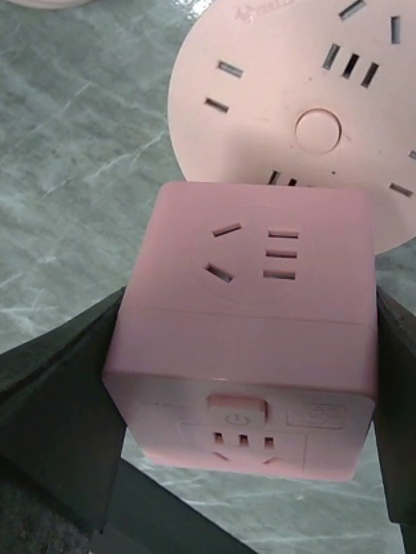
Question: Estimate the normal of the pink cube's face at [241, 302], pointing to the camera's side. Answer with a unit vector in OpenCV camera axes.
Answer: (-0.13, -0.58, -0.80)

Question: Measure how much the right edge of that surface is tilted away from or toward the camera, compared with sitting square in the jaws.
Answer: toward by 2°

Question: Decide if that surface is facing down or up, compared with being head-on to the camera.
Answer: up

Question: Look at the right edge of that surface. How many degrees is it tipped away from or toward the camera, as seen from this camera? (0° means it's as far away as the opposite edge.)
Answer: toward by 6°

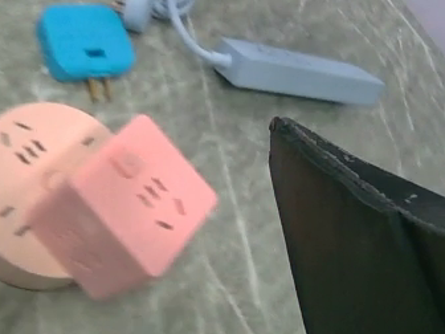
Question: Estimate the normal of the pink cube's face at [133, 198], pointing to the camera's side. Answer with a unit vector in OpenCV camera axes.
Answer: (0.59, -0.37, -0.71)

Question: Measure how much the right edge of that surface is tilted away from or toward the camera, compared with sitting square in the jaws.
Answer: away by 29°

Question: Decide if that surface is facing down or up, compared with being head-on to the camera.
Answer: up

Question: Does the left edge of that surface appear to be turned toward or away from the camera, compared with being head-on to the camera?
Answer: toward

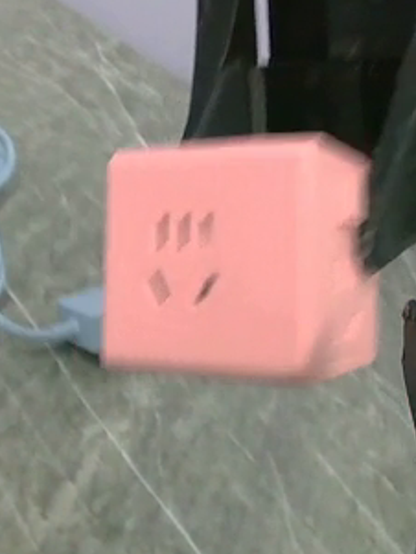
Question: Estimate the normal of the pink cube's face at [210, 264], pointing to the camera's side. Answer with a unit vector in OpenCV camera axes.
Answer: (-0.46, 0.02, -0.89)

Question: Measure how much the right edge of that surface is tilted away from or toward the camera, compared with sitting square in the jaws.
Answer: toward by 26°

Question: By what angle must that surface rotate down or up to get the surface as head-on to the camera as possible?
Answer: 0°

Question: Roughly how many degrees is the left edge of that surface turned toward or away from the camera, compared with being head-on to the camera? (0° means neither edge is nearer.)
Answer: away by 27°

